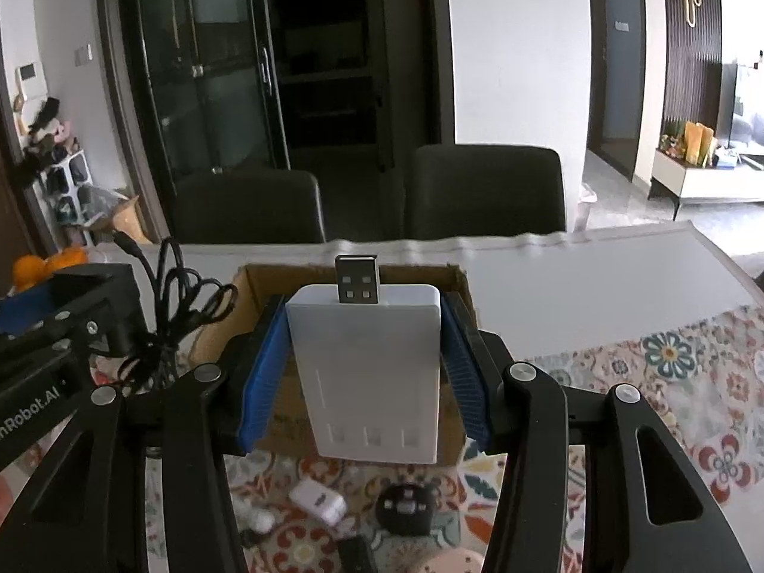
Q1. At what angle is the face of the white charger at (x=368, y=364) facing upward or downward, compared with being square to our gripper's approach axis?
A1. 11 degrees upward

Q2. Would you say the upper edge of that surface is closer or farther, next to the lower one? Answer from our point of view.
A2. closer

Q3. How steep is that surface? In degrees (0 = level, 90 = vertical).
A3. 67 degrees

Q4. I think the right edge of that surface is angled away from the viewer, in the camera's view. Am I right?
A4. no

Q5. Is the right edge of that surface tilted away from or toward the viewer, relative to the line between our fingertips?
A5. toward the viewer

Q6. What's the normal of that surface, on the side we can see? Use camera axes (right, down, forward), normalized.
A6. x=-0.14, y=0.28, z=-0.95

